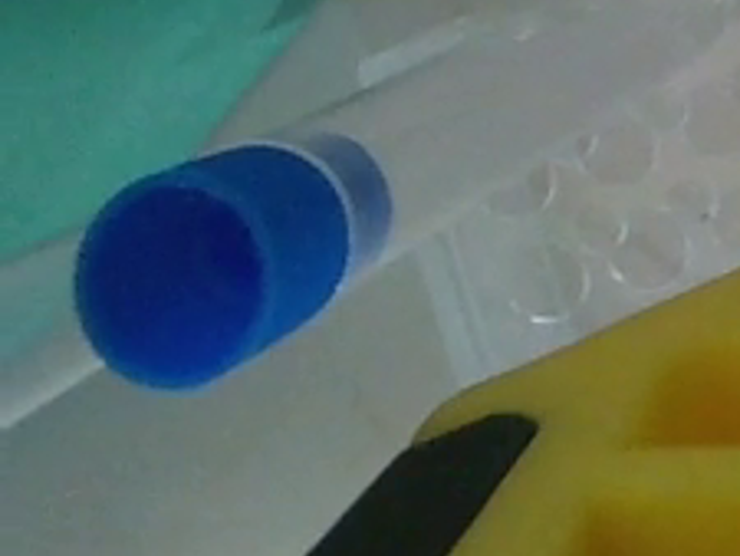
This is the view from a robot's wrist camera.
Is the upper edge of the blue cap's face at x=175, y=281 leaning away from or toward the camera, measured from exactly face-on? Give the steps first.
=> Normal (right, down, forward): [-0.36, 0.30, -0.88]
Result: toward
